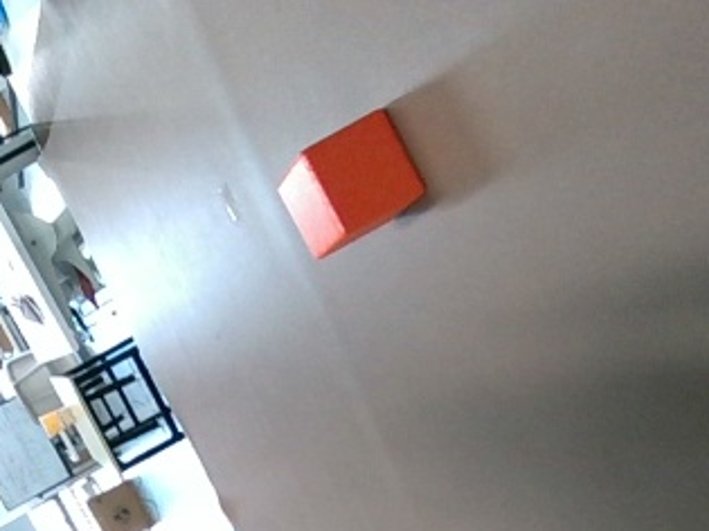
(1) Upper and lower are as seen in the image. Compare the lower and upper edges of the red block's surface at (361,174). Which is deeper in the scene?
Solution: the upper edge
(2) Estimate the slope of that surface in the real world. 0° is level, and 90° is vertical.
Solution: 86°
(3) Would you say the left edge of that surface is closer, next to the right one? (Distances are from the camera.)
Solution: yes
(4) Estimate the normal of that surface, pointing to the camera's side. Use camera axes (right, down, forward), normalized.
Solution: [0.28, -0.15, -0.95]
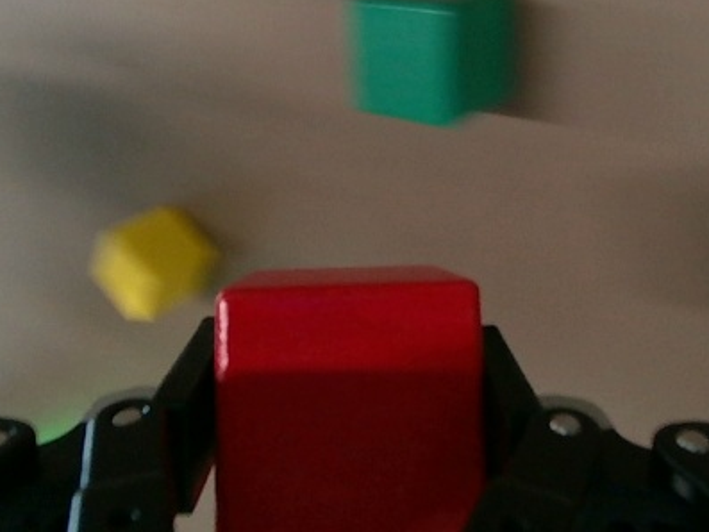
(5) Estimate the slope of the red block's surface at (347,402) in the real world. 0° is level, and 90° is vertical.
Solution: 43°
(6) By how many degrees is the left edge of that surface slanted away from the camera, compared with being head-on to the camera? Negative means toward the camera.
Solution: 6
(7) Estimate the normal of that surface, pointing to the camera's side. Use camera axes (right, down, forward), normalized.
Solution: [-0.09, 0.05, -0.99]
